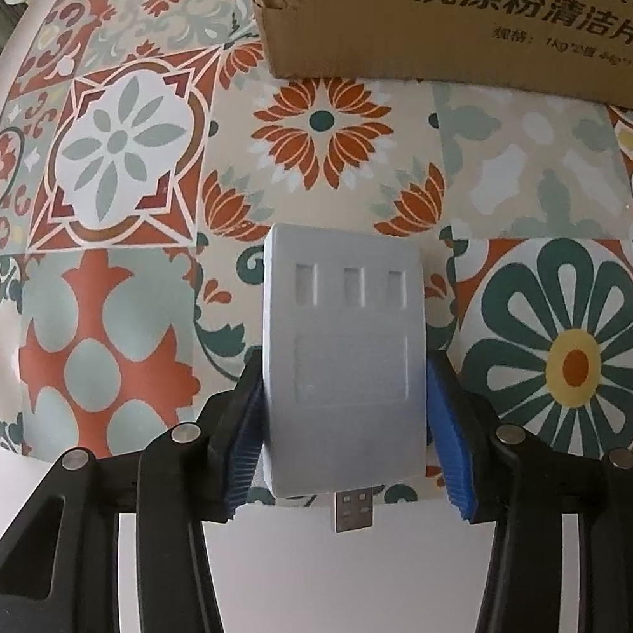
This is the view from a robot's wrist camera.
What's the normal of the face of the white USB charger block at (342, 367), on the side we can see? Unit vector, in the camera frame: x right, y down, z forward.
x=0.19, y=-0.09, z=-0.98
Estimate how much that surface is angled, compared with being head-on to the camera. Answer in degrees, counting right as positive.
15
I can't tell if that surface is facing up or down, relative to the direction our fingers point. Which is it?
up
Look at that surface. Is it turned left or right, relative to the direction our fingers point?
right
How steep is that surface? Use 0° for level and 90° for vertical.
15 deg
